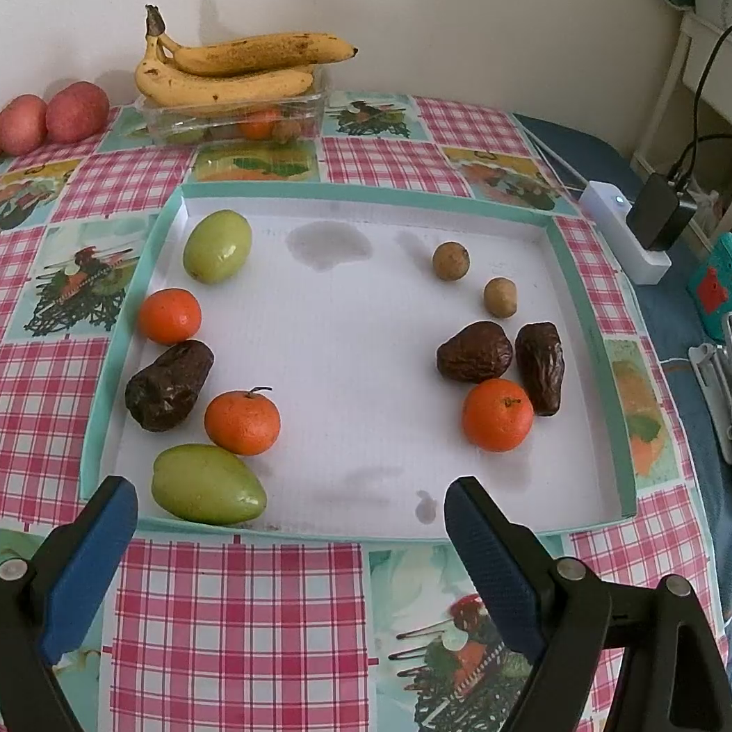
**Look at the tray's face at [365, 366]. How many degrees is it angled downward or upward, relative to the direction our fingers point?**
up by 44°

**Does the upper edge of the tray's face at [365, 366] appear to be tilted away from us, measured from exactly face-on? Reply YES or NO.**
YES

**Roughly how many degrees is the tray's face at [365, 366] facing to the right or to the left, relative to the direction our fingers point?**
left by 2°

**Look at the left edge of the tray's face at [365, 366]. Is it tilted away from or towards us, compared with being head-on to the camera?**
towards

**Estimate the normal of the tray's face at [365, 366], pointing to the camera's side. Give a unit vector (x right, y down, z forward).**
[0.14, -0.49, -0.86]

